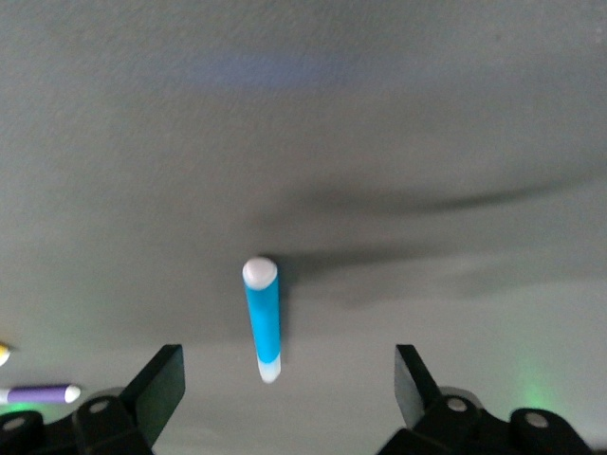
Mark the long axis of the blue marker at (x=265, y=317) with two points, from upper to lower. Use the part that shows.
(x=259, y=257) and (x=271, y=383)
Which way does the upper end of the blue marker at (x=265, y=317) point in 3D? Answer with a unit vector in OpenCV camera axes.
x=0.04, y=-0.66, z=-0.75
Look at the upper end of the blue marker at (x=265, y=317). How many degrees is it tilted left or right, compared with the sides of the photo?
5° left.
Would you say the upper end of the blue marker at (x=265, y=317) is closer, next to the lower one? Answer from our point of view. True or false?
True.
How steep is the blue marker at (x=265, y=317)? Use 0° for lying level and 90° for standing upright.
1°.
